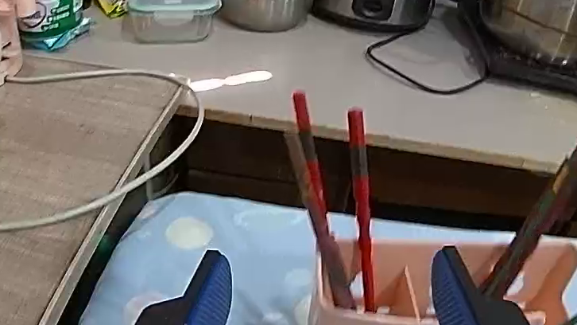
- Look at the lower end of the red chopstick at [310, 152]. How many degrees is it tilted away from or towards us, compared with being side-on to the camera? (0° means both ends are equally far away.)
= 6 deg away
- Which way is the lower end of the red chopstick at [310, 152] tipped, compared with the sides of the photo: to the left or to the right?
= right
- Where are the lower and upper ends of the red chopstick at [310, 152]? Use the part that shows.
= [323, 212] and [296, 91]
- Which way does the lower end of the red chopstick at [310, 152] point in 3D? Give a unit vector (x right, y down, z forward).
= x=0.22, y=0.97, z=0.11
